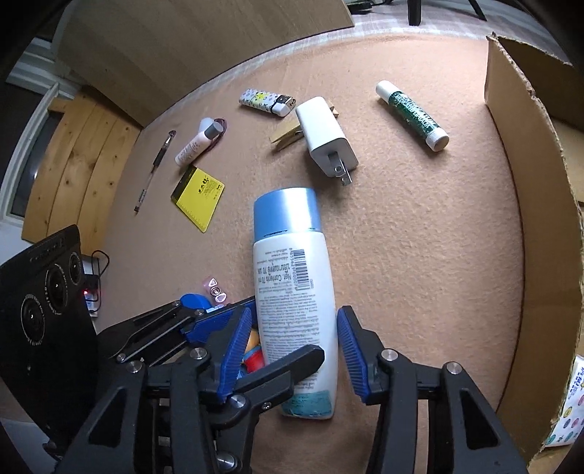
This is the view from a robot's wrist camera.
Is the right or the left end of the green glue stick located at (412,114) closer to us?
Right.
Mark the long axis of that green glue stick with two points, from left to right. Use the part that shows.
(377,83) and (444,148)
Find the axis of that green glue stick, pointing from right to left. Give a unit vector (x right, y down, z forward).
(-0.31, -0.85, 0.41)
